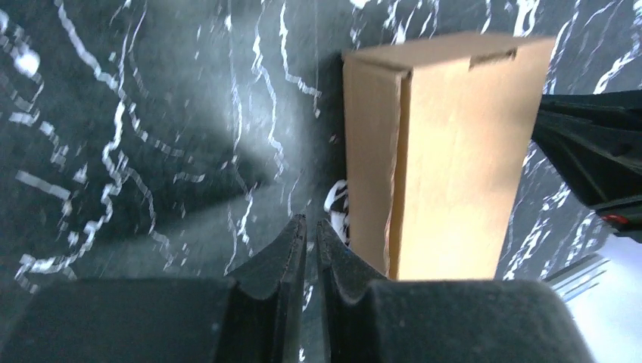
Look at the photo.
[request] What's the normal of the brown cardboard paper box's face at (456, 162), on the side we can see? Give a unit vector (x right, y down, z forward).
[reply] [0.48, 0.40, -0.78]
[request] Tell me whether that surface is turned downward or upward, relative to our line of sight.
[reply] down
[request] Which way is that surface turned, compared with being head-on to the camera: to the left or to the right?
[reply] right
